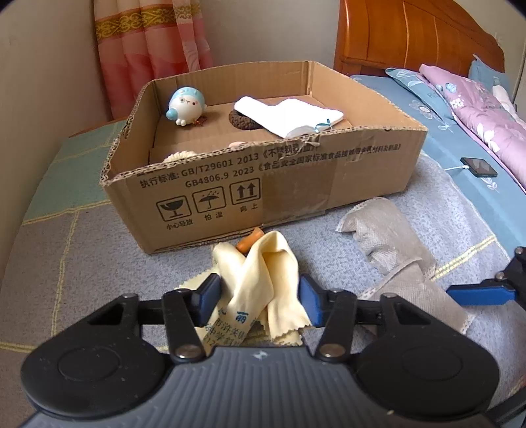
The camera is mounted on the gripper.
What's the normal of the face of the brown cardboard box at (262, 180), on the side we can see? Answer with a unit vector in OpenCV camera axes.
x=0.29, y=0.70, z=-0.65

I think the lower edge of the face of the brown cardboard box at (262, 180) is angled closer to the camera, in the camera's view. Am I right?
No

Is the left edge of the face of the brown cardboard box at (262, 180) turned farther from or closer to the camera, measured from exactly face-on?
Closer to the camera

